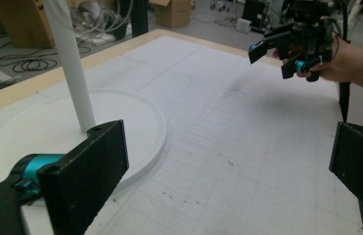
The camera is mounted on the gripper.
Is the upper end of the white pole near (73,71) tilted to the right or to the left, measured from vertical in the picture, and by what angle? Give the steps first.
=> Ends: upper (55,0); lower (88,131)
Result: 14 degrees to the left
